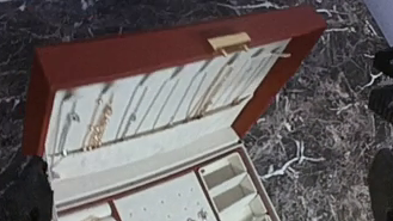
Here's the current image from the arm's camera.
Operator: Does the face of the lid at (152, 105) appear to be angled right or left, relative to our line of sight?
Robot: Right.
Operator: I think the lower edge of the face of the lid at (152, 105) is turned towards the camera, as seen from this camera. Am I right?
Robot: Nope.
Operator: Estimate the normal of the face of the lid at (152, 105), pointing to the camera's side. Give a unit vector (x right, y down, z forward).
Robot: (0.52, 0.77, -0.37)
